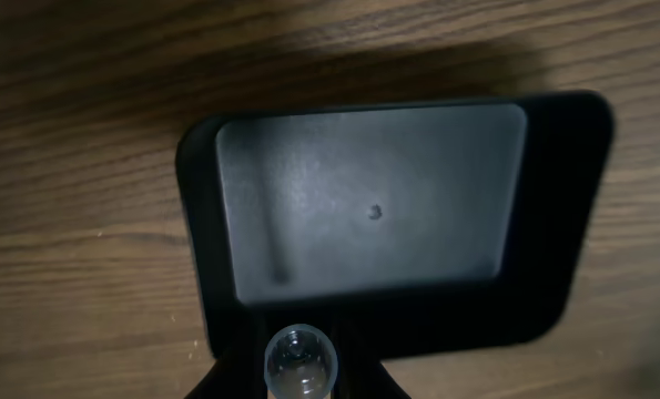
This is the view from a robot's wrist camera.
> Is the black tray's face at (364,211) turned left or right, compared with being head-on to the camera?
Right
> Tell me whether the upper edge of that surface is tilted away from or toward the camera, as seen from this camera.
Toward the camera
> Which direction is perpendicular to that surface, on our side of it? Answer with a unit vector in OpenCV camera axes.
x=0.20, y=0.34, z=-0.92
